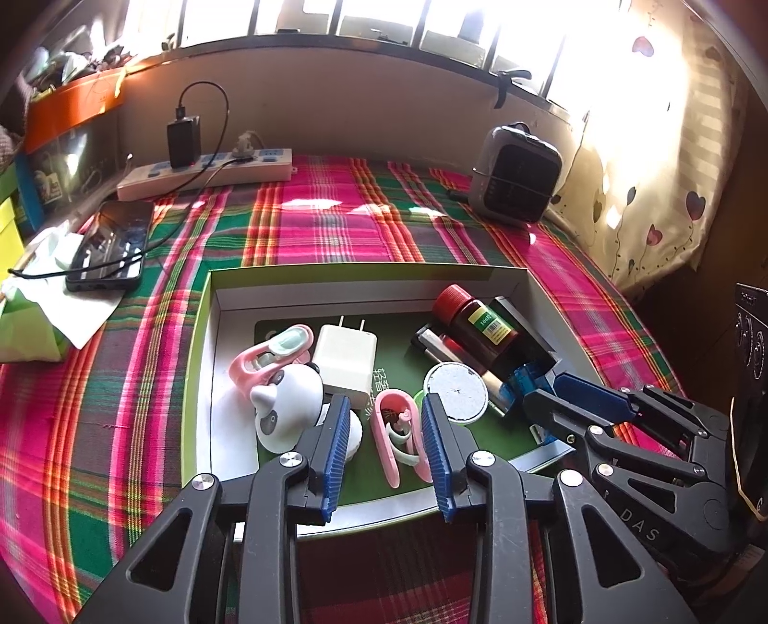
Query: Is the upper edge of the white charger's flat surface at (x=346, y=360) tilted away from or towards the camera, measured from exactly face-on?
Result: Away.
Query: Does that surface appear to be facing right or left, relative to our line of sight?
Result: Right.
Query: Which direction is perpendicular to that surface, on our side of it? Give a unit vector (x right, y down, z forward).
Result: x=0.22, y=-0.70, z=-0.67
